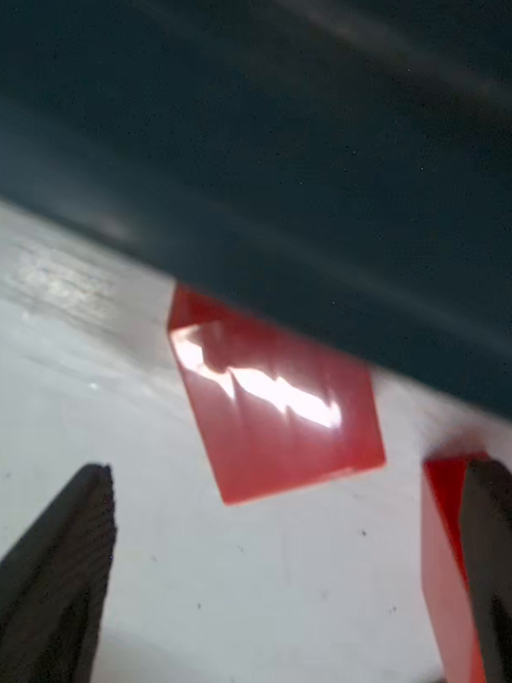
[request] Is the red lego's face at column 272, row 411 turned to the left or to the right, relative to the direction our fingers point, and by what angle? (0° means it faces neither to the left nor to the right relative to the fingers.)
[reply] Right by 6 degrees.
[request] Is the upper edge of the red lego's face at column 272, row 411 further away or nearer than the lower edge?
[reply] Nearer.
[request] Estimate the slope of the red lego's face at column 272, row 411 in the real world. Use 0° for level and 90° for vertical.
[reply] 3 degrees.
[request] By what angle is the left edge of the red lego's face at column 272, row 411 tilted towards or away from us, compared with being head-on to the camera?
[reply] Towards by 6 degrees.
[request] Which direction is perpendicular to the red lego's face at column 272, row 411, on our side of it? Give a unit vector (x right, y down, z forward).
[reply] (0.05, 0.55, -0.83)
